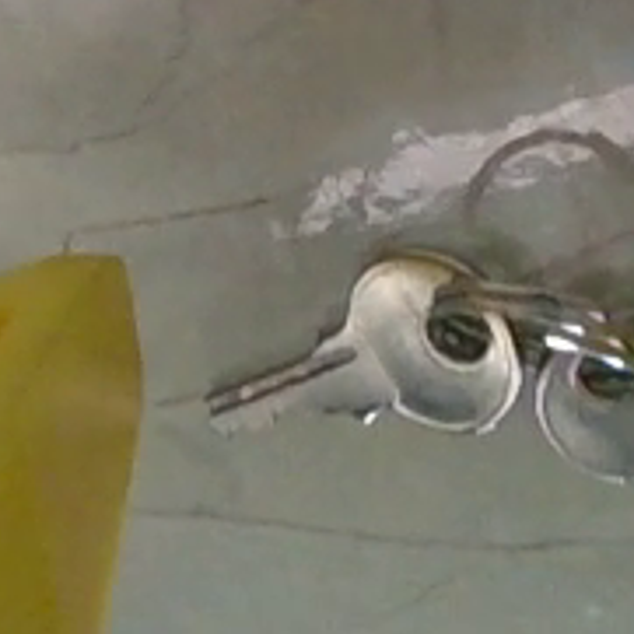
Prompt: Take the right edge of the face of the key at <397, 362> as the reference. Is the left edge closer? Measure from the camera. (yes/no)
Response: No

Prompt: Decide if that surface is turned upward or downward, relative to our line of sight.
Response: Down

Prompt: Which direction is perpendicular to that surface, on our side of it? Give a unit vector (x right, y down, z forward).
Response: (-0.33, 0.68, -0.66)

